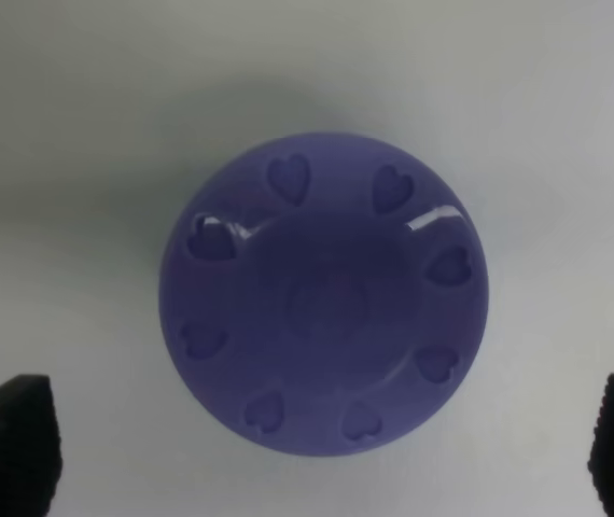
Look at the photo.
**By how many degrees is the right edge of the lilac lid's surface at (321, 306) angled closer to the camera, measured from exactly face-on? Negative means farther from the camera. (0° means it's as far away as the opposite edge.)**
-3

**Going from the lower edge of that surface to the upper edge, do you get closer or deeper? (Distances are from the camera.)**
closer

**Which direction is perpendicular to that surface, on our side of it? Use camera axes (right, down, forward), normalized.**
[0.02, 0.14, -0.99]

